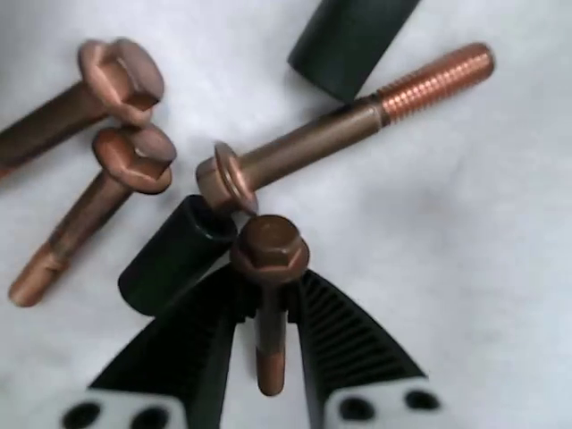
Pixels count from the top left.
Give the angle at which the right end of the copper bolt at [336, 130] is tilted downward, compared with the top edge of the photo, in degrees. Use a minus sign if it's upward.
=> -27
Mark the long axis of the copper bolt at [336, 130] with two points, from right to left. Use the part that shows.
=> [491, 53] and [203, 196]
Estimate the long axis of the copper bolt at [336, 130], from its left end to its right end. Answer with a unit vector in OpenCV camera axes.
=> [0.90, -0.43, -0.10]
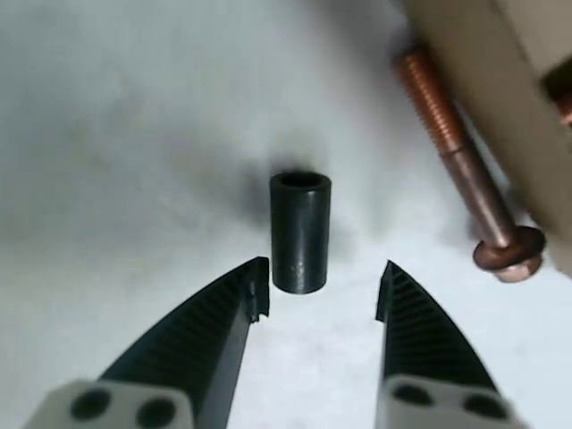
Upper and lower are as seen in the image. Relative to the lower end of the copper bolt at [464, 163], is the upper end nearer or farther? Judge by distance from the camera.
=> nearer
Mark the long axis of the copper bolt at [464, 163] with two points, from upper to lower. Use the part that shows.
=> [407, 53] and [524, 279]
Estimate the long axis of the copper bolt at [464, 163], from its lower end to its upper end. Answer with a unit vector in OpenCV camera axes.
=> [-0.54, -0.80, -0.24]
